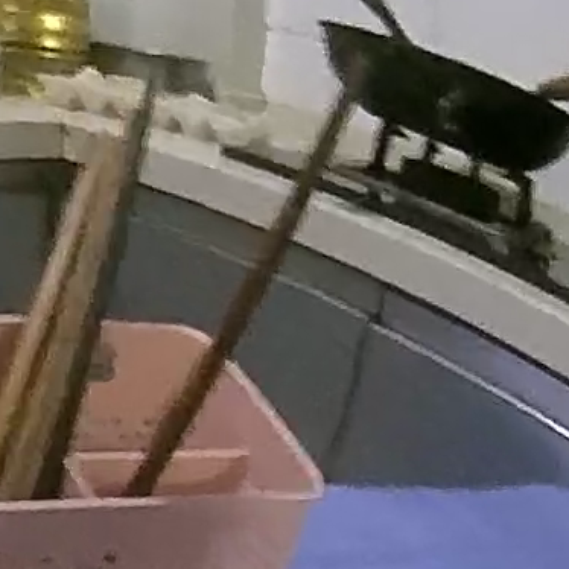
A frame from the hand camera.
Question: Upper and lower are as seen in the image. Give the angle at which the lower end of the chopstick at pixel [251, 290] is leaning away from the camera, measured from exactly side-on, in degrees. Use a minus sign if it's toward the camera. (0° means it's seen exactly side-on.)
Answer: 4

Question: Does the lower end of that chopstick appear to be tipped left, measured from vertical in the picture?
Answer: Yes.

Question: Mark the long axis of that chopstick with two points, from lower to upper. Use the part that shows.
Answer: [129, 499] and [356, 77]

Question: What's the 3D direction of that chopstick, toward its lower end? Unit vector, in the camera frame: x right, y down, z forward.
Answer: [-0.52, 0.85, 0.04]

